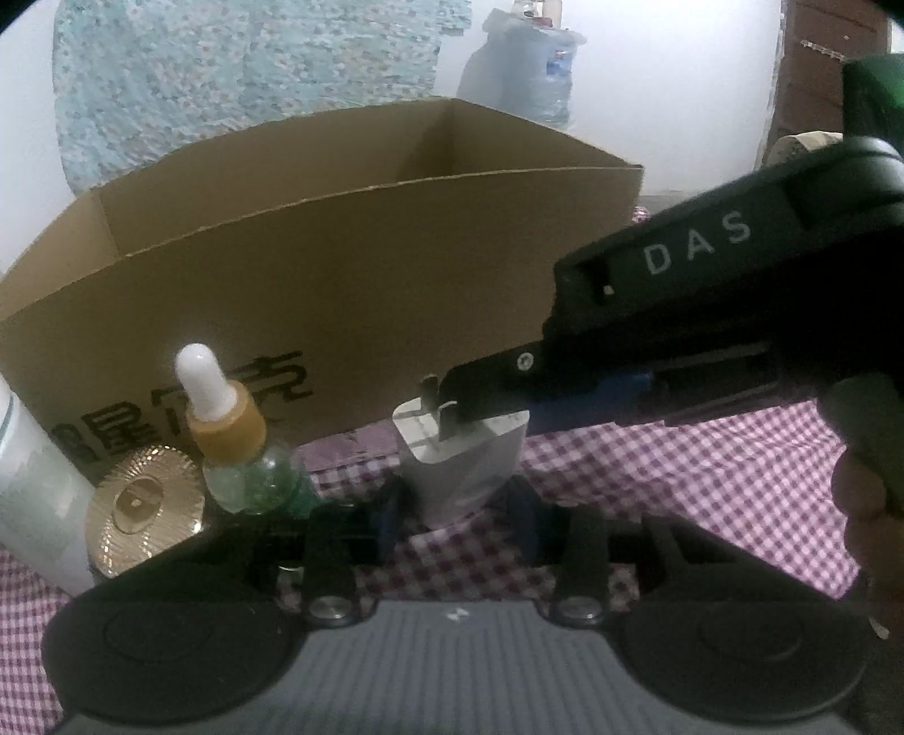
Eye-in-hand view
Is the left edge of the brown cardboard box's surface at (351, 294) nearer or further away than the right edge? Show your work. Normal (right, down, forward): [0.39, 0.64, -0.66]
Result: nearer
